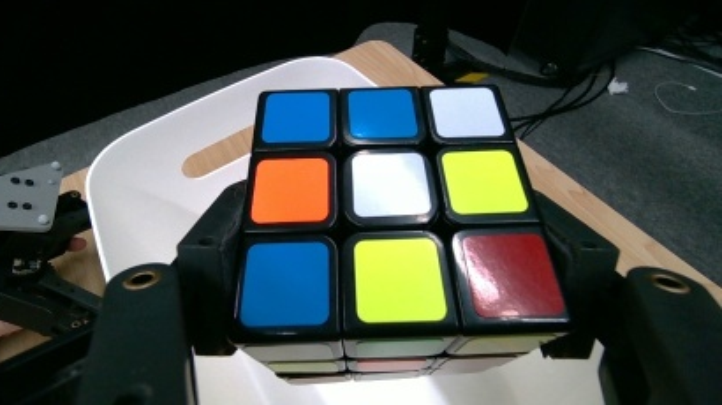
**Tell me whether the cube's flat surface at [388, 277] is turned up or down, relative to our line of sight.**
up

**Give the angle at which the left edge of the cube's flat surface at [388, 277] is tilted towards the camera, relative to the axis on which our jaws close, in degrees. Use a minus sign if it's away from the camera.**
-1

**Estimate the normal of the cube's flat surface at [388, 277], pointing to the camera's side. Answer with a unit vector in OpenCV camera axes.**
x=0.02, y=-0.50, z=-0.87

